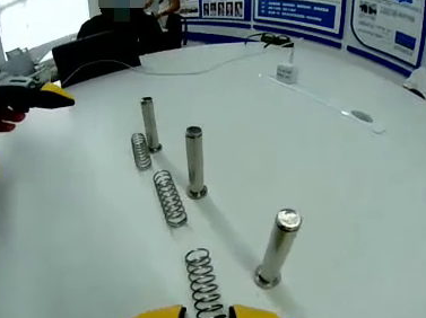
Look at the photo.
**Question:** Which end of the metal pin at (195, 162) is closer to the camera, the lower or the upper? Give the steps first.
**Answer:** Ends: lower (197, 199); upper (193, 126)
Axis, upper to lower (right, down, forward): (0.00, 0.80, 0.59)
Result: Upper.

